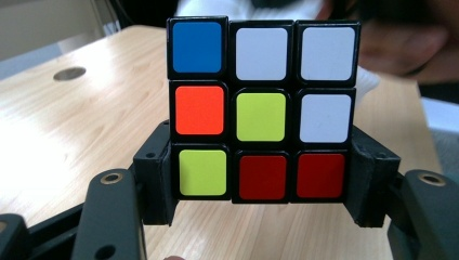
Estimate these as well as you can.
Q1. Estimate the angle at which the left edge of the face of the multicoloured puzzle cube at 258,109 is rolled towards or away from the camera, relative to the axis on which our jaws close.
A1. 1 deg away

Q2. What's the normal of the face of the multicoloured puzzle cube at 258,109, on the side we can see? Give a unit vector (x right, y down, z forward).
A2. x=-0.02, y=0.20, z=-0.98

